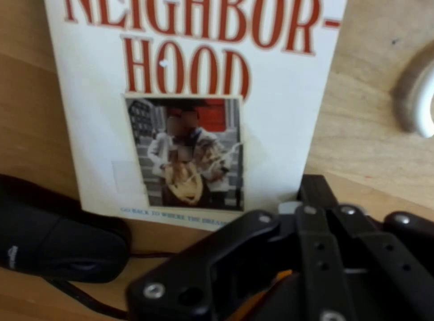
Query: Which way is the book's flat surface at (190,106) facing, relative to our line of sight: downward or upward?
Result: downward
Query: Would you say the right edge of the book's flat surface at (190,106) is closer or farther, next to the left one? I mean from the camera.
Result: closer
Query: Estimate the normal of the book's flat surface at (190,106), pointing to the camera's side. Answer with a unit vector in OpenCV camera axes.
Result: (-0.15, 0.53, -0.84)
